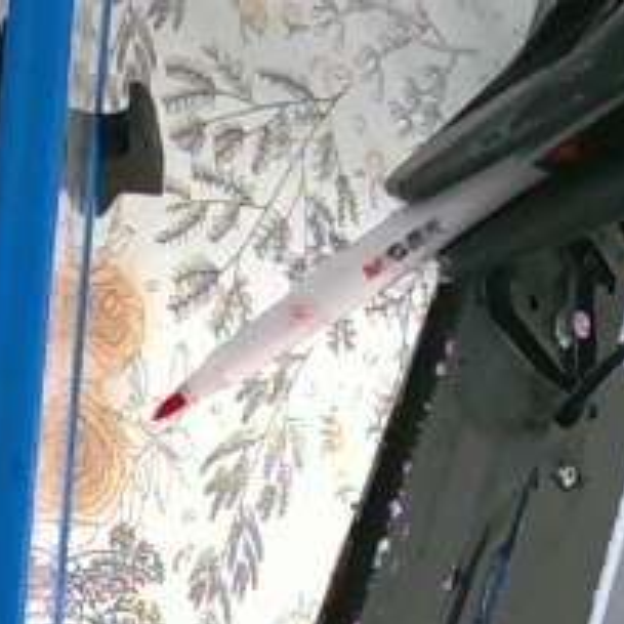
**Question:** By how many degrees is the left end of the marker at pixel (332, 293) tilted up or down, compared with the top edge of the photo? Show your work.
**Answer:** Ends: left (153, 416); right (531, 157)
Result: 34° down.

